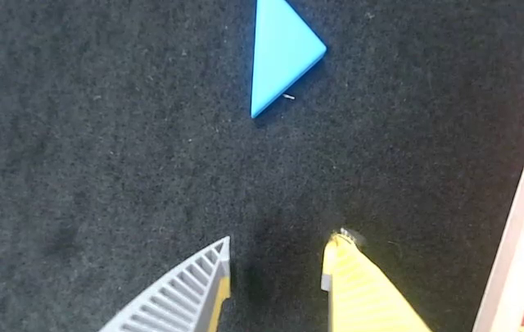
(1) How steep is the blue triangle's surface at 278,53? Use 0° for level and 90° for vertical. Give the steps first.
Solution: Normal (right, down, forward): (-0.01, 0.01, -1.00)
Up: (-0.01, -0.05, -1.00)
Result: 4°
